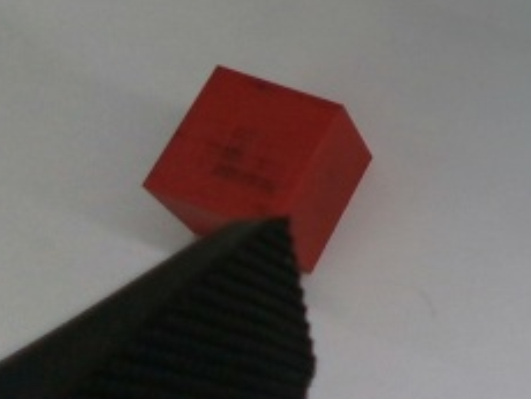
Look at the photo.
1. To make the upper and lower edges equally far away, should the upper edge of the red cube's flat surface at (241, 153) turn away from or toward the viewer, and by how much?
Turn it 21° toward the viewer
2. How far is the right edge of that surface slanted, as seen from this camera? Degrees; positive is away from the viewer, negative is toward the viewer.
-17
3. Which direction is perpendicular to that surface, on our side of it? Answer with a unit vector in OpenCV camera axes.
x=-0.26, y=-0.30, z=-0.92
